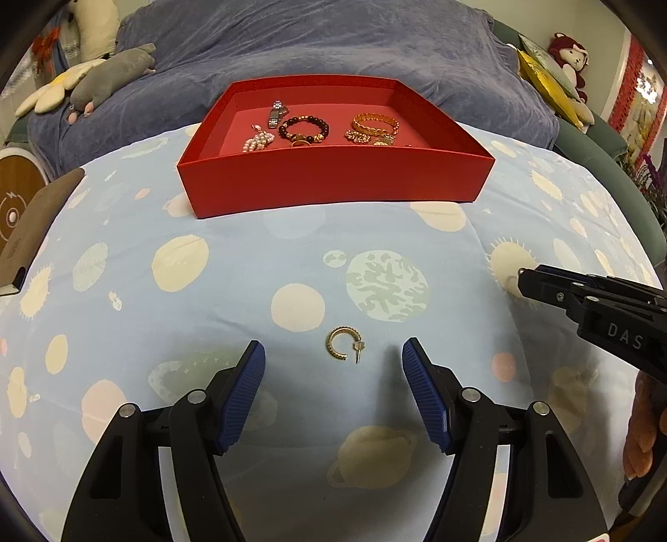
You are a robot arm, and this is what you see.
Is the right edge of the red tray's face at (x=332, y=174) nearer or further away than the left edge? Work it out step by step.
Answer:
Normal (right, down, forward): (0.16, 0.82, -0.55)
Result: Further away.
